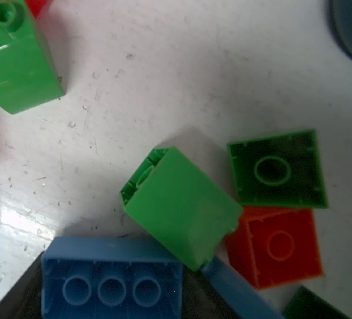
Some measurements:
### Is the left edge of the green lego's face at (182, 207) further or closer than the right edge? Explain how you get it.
Normal (right, down, forward): x=0.34, y=0.04, z=-0.94
Result: Closer

